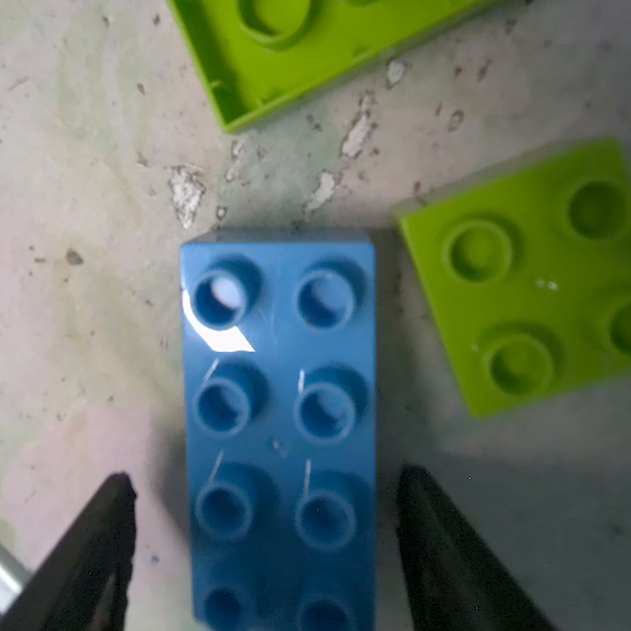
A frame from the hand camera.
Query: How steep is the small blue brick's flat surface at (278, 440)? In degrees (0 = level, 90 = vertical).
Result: 2°.
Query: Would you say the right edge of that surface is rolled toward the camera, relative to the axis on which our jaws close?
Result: Yep.
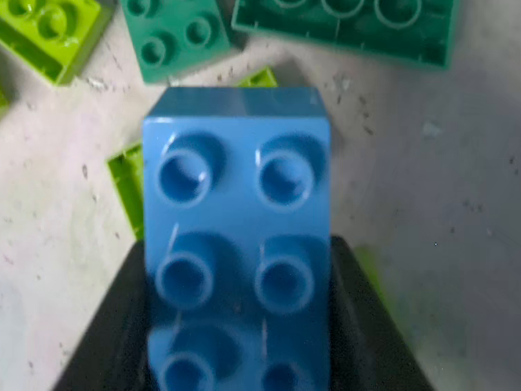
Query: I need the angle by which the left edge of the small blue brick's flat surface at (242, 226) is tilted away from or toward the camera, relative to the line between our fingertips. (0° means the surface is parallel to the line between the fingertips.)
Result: Away from the camera by 3°.
